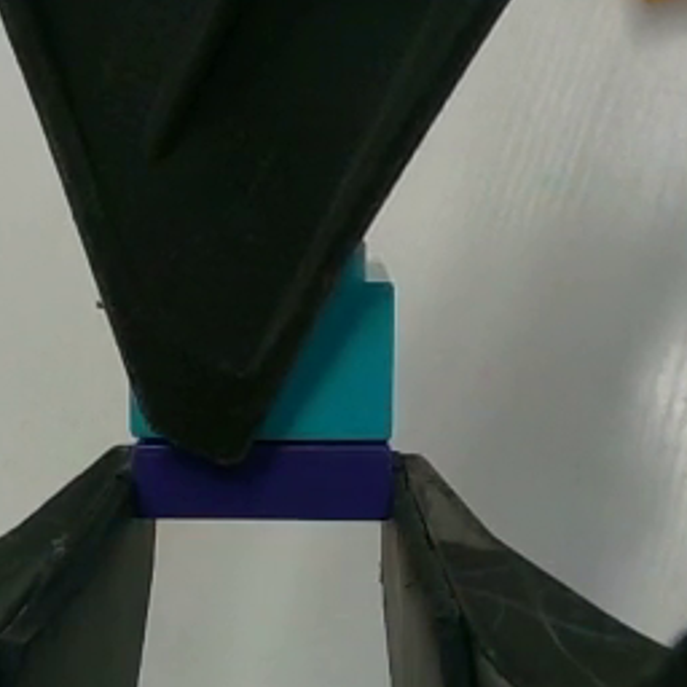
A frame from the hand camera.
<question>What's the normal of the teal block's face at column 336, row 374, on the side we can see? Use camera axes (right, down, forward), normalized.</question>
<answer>[-0.02, 0.04, -1.00]</answer>
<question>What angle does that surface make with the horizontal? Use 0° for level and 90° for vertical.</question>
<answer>24°</answer>
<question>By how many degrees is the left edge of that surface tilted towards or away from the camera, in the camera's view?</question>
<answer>Away by 1°</answer>
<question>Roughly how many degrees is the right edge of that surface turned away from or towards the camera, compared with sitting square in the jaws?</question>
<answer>Towards by 3°</answer>
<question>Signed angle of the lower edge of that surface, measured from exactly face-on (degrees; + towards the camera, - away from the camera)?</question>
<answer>-4</answer>
